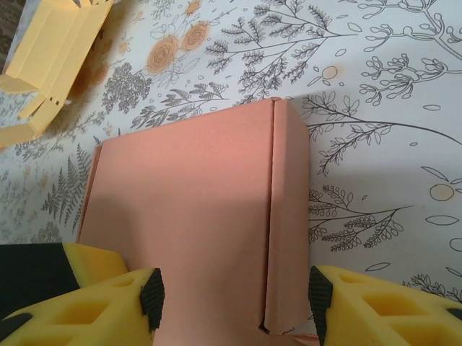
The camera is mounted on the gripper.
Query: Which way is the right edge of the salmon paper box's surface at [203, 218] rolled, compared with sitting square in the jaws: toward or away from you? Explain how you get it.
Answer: Normal (right, down, forward): [-0.54, -0.27, -0.80]
Line between the fingertips: [1.00, -0.02, -0.01]
Result: toward
